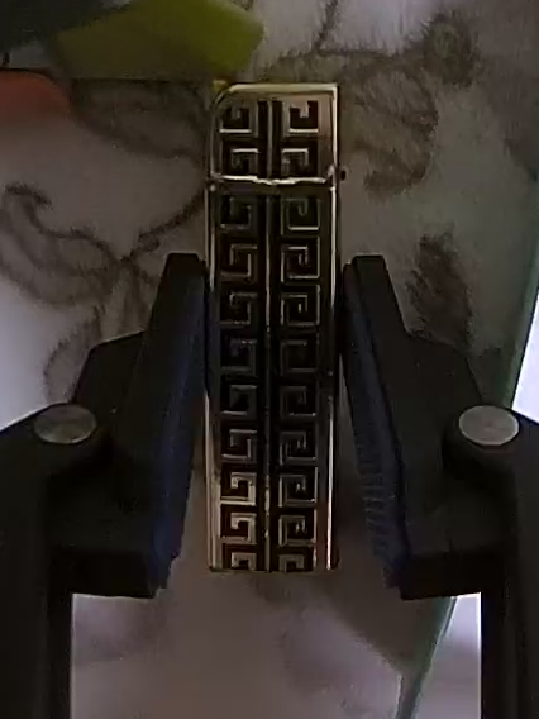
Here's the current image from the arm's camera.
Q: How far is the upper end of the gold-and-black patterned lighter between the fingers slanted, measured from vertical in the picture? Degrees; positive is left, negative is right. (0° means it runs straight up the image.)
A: 0
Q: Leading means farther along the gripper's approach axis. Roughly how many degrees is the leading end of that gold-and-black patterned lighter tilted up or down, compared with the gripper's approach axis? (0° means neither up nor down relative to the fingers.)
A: Up by 67 degrees
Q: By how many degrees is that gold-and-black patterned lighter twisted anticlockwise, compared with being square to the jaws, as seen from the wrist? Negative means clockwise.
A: 0
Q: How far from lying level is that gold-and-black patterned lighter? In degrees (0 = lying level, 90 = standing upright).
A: 1 degree
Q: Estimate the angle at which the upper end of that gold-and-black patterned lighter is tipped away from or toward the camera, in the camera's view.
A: Toward the camera by 12 degrees
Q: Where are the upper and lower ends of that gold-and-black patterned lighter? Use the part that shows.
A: (274, 82) and (270, 573)
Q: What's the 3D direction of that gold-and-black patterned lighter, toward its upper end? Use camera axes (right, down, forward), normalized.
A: (0.01, -0.97, -0.22)
